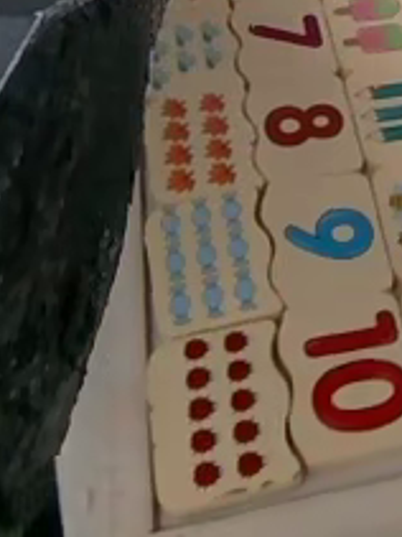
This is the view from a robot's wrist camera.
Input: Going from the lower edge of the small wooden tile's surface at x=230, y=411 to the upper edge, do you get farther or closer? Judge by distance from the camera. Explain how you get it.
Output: Normal (right, down, forward): (-0.13, -0.57, -0.81)
Result: farther
